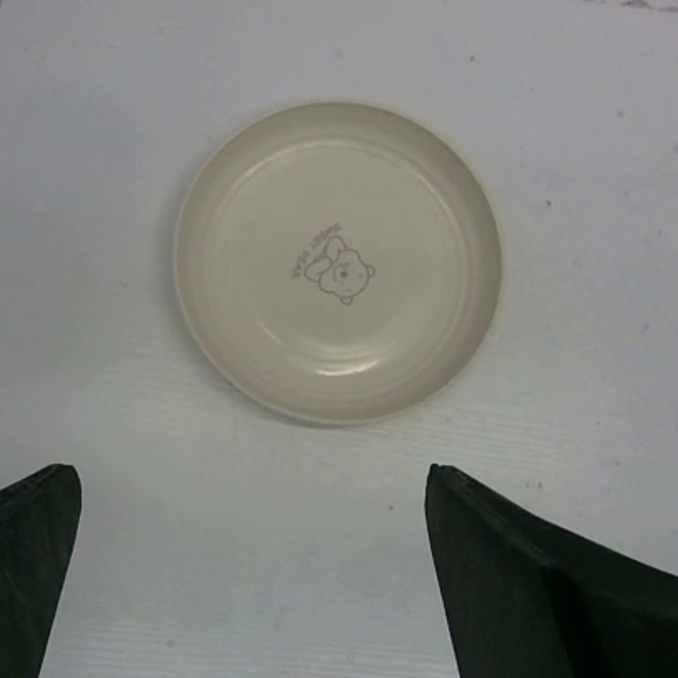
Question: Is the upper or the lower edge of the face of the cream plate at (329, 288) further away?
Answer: upper

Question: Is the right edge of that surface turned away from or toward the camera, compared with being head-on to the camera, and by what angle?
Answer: 7° away

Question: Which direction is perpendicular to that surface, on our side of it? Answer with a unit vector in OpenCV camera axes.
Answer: x=0.13, y=-0.13, z=-0.98

